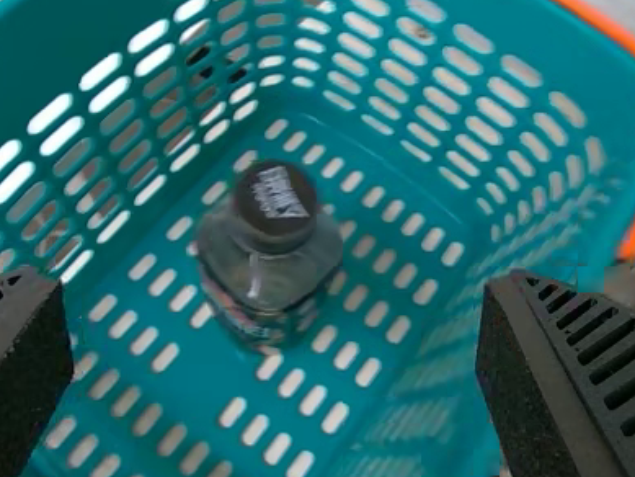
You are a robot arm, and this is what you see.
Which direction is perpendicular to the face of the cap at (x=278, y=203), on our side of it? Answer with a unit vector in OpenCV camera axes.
x=0.14, y=-0.40, z=-0.90
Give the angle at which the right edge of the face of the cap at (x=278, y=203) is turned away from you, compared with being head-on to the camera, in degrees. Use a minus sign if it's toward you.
5
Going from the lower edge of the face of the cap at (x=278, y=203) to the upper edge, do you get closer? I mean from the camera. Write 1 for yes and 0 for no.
0
